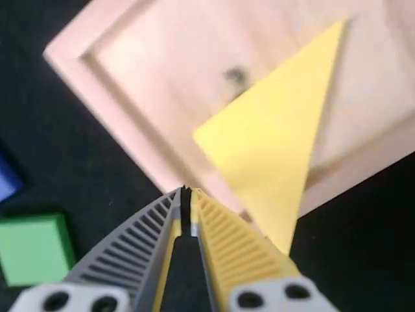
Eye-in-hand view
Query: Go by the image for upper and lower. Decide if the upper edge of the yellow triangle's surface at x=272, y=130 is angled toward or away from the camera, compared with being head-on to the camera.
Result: Toward the camera
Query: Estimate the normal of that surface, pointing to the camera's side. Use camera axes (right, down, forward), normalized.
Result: (-0.05, 0.33, -0.94)
